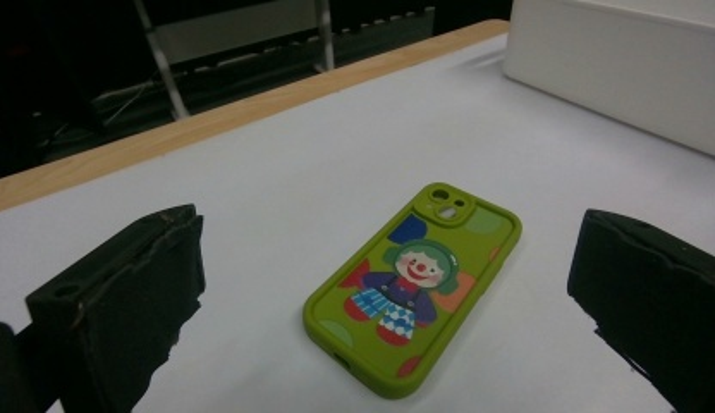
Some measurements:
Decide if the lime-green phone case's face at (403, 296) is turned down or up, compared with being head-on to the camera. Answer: Up
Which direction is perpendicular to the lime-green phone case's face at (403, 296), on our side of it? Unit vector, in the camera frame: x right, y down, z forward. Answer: [-0.03, -0.73, -0.68]
